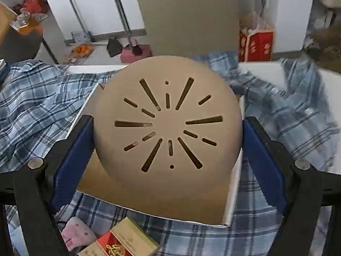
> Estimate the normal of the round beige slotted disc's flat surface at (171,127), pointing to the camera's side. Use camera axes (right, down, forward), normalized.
[0.03, -0.10, -0.99]
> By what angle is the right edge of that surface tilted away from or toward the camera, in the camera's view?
2 degrees away.
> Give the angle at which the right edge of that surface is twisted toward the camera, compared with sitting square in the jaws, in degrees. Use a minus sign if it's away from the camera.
0
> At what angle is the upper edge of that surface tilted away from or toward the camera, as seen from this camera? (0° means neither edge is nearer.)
6 degrees away.
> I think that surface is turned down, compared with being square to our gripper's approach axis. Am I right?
No.
